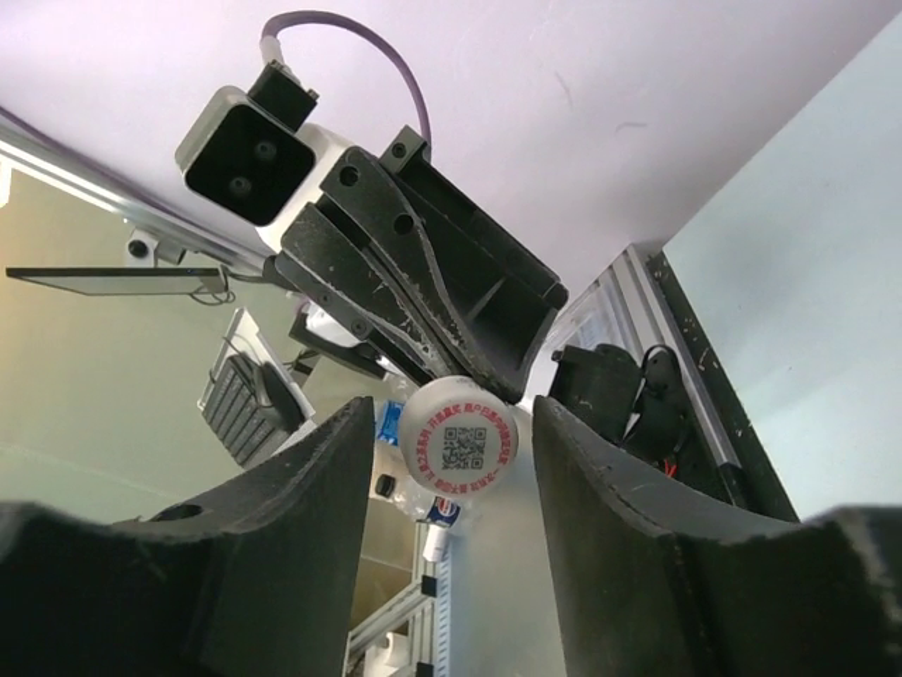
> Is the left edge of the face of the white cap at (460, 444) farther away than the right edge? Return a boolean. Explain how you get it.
Normal (right, down, forward): [0.19, 0.27, -0.94]
Result: False
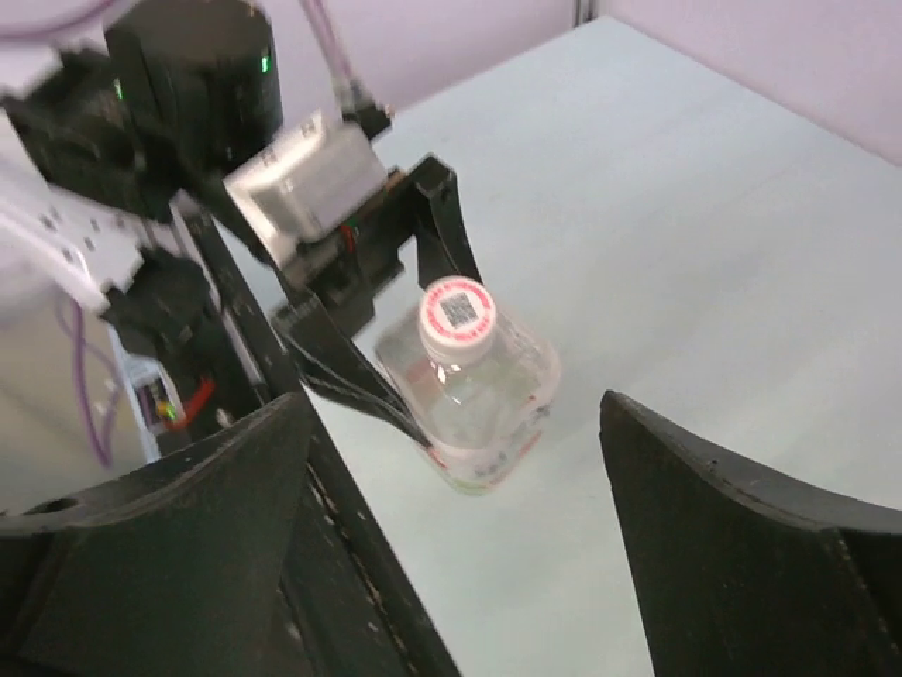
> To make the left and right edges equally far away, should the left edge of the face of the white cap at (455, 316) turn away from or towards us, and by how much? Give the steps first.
Normal (right, down, forward): [0.02, -0.35, -0.94]
Result: Turn it 2° away from us
